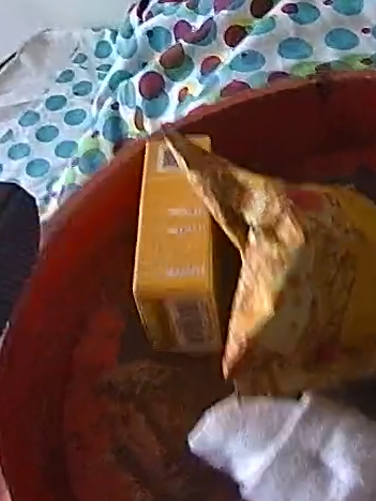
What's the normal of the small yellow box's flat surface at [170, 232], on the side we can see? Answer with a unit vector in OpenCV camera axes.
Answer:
(-0.13, -0.61, -0.78)
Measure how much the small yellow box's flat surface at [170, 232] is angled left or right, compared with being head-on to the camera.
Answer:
left by 11°
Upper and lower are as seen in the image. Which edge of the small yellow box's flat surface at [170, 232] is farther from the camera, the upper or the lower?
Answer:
the upper edge
